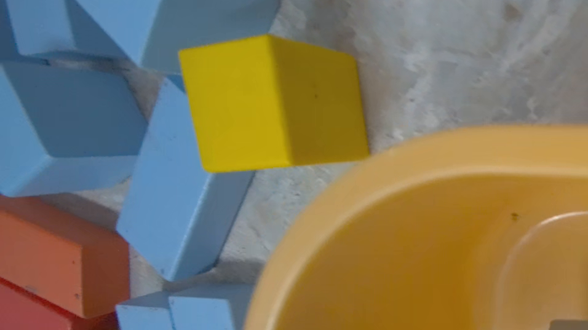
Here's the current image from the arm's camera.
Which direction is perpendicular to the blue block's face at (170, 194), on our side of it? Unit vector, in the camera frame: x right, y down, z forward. [-0.75, 0.10, -0.66]
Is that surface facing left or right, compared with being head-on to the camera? Left
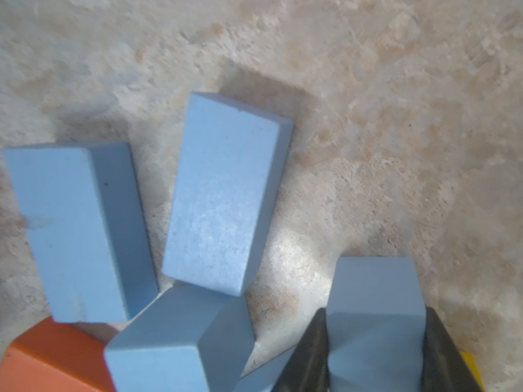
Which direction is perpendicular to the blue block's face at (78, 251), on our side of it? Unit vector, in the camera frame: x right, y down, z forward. [-0.36, 0.31, -0.88]
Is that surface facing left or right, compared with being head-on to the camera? Left
